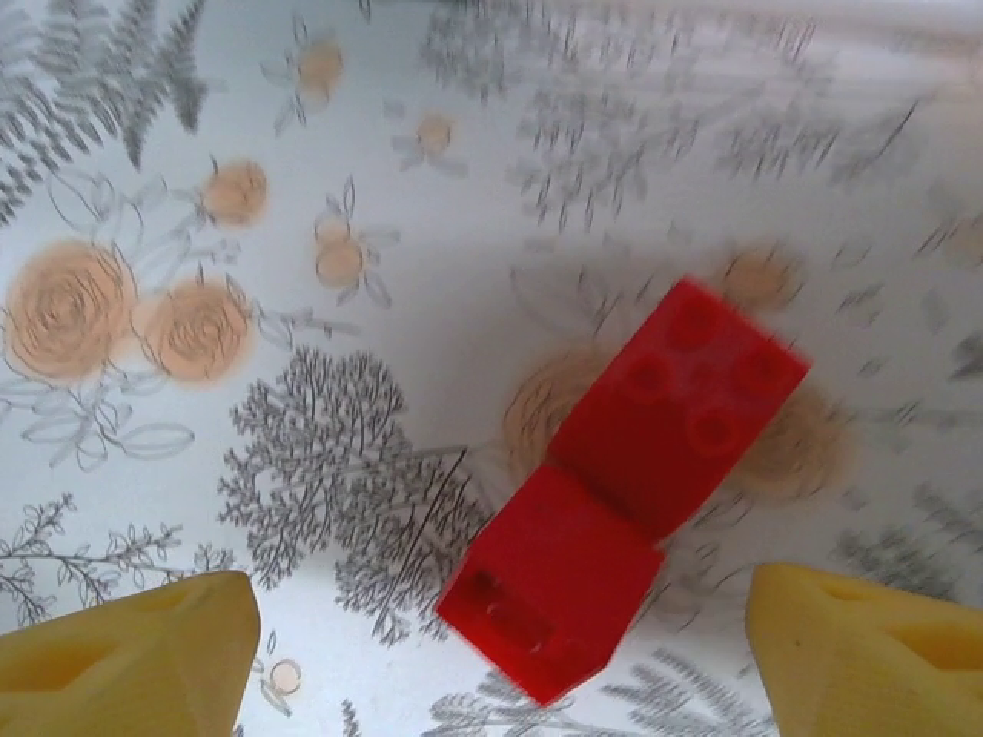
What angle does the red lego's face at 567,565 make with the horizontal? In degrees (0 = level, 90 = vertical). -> 30 deg
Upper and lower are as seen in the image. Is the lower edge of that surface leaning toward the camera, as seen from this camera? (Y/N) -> Y
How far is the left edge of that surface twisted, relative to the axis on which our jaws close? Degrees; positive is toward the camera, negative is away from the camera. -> 9
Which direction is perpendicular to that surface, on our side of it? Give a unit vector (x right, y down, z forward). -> (0.15, -0.57, -0.81)
